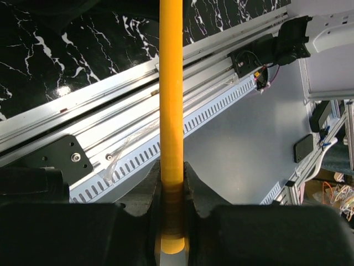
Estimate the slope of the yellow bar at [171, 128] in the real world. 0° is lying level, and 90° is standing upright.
2 degrees

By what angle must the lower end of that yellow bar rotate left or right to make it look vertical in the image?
turn it 1 degree left

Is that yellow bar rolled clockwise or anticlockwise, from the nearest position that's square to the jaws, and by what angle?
2 degrees anticlockwise

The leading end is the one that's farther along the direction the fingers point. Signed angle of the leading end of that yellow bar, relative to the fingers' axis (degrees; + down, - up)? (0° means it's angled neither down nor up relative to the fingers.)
-48

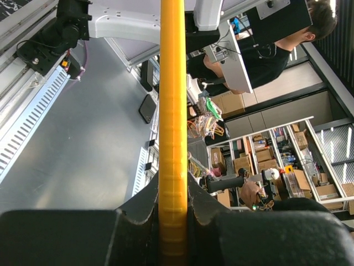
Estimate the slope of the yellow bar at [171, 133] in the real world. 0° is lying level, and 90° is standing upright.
14 degrees

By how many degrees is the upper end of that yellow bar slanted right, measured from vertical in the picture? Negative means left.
0

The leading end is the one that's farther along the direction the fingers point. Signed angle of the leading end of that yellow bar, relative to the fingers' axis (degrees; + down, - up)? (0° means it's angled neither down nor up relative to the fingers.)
-36

